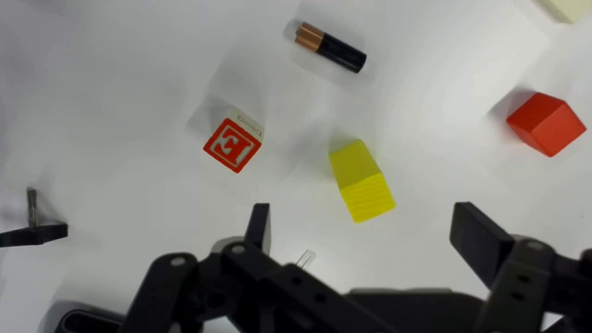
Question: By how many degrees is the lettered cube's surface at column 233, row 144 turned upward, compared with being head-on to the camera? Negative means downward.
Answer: -19

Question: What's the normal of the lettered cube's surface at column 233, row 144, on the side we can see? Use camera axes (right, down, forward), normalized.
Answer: (0.01, 0.39, -0.92)

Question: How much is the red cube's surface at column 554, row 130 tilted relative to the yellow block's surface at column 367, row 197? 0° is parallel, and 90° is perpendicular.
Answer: 15 deg

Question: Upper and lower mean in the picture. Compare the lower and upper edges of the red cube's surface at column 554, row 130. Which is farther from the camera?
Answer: Lower

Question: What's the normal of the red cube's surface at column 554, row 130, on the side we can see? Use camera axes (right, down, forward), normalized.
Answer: (-0.03, 0.43, -0.90)

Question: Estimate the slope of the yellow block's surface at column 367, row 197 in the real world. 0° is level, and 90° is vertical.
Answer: 16 deg

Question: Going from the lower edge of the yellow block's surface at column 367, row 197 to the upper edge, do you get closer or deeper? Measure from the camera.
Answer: Closer

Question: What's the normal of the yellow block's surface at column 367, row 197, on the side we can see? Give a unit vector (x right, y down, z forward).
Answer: (-0.08, 0.19, -0.98)

